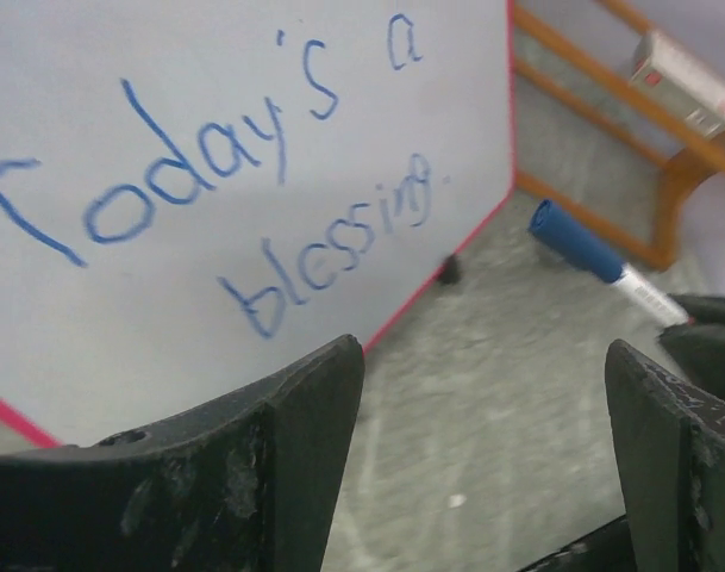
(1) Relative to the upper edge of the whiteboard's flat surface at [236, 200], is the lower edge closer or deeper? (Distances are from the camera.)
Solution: deeper
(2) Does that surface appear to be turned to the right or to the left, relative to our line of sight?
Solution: right
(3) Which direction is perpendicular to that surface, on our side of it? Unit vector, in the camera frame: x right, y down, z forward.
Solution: x=0.74, y=0.33, z=-0.59
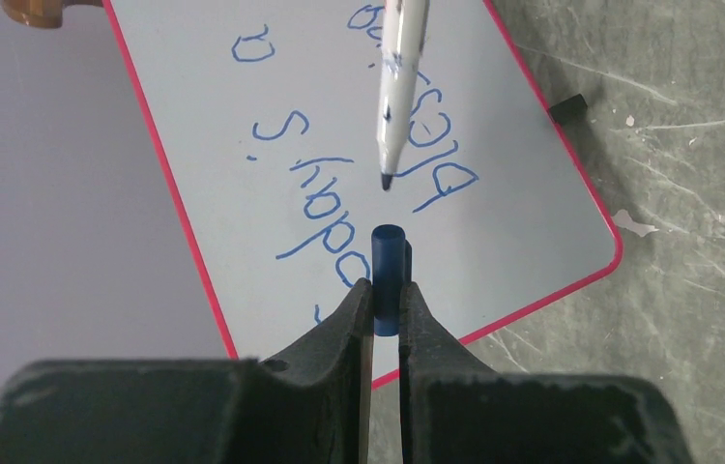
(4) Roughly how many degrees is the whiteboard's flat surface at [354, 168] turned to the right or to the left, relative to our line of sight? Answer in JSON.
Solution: {"direction": "left", "degrees": 2}
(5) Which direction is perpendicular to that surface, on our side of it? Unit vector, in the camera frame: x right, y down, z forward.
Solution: x=-0.01, y=-0.23, z=-0.97
